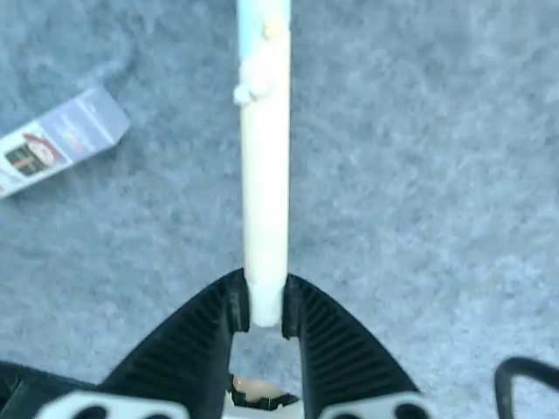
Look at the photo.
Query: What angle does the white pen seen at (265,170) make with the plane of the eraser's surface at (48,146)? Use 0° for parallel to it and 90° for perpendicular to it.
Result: 10 degrees
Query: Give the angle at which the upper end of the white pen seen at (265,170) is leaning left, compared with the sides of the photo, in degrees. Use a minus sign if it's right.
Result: 1
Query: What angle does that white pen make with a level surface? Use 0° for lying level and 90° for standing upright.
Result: 10 degrees
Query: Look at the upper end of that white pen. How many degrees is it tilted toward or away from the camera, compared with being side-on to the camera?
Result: 25 degrees toward the camera
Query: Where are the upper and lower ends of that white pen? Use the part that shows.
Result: (262,0) and (268,326)
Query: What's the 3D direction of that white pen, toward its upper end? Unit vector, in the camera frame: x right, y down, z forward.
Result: (0.00, -0.89, -0.45)
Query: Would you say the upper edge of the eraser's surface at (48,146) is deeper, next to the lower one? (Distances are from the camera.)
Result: no
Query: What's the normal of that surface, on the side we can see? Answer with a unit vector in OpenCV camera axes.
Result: (-0.05, 0.59, -0.80)
